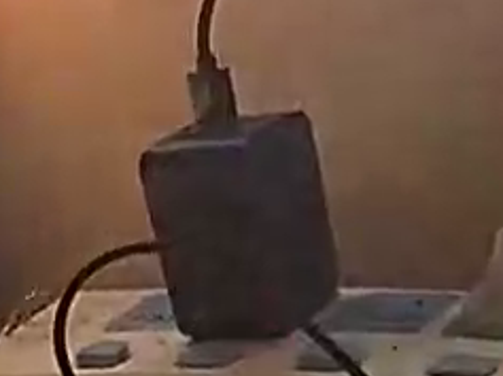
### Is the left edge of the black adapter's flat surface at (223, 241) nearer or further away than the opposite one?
further away

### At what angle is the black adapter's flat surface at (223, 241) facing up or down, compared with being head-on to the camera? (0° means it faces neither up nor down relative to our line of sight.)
down by 21°

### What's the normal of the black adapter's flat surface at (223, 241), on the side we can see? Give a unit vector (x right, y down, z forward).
[-0.35, 0.30, -0.89]

